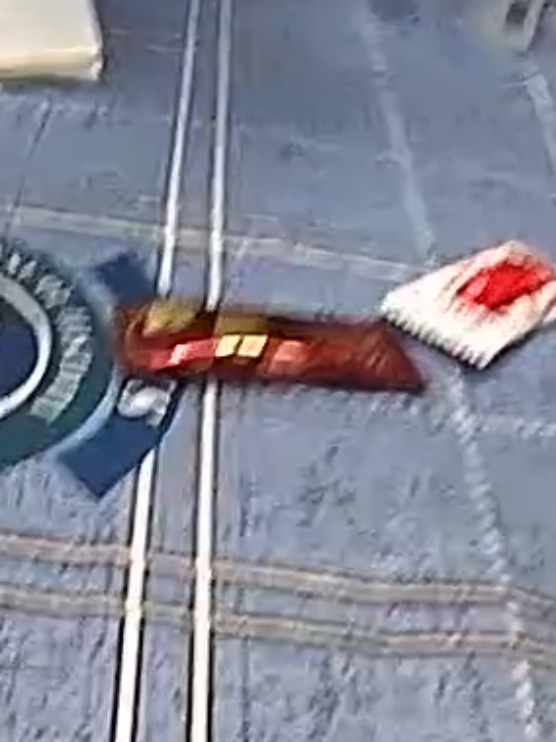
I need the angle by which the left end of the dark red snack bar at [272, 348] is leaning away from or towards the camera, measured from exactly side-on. 17 degrees towards.
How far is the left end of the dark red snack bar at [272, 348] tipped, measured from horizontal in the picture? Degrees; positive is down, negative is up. -5
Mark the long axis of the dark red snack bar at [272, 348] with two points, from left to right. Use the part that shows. [117, 336] and [427, 362]
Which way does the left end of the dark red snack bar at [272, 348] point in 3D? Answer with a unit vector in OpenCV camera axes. [-0.95, -0.08, -0.29]
